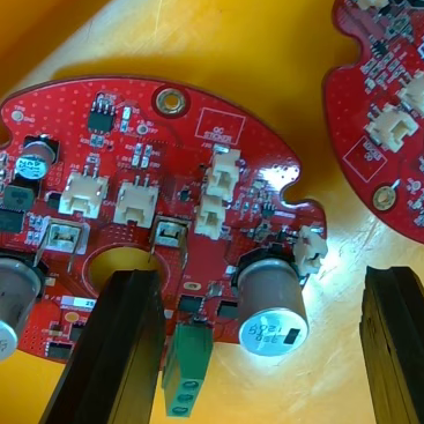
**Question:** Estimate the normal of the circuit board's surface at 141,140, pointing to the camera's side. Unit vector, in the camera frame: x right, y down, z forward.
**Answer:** [0.03, 0.54, -0.84]

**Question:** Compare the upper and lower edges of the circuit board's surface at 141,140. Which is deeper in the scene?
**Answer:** Lower.

